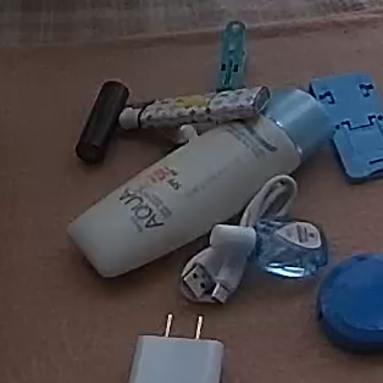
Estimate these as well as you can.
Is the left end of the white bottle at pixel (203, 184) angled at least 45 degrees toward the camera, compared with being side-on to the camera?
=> no
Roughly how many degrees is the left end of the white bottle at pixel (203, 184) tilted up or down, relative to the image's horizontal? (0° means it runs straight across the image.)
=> down by 32 degrees
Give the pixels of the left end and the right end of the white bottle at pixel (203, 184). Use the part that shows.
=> (81, 255) and (321, 105)
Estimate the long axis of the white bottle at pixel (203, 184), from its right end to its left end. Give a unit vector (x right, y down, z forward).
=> (-0.80, 0.51, -0.32)
